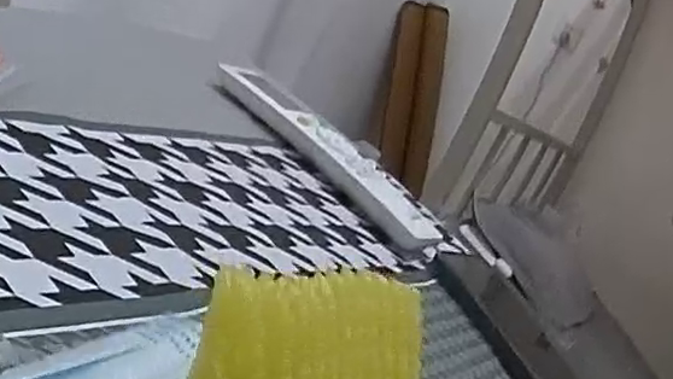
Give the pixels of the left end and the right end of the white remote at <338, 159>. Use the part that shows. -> <220, 64> and <446, 264>
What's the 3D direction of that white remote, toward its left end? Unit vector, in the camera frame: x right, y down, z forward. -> [-0.71, -0.59, 0.39]
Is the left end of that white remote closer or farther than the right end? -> farther
